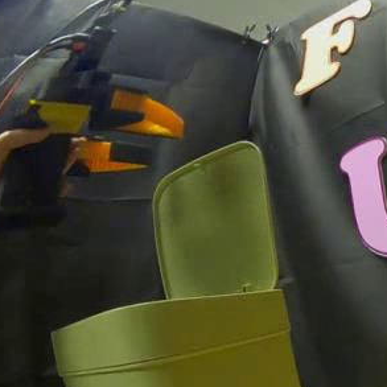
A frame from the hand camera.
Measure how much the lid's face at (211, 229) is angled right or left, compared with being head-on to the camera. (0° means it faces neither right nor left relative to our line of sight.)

left by 40°

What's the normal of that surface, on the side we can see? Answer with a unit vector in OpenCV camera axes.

[-0.68, -0.12, -0.72]

